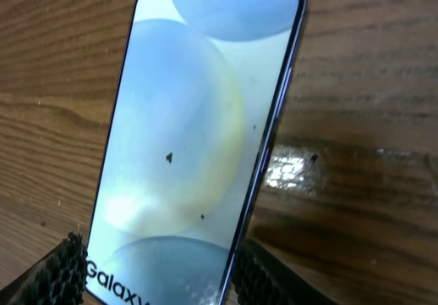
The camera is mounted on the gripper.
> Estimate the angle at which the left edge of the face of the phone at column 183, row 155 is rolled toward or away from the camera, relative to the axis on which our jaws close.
29 degrees away from the camera
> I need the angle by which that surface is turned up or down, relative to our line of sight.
2 degrees down
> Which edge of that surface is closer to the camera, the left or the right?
the right edge
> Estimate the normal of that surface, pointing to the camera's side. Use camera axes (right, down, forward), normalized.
x=-0.33, y=0.02, z=-0.94
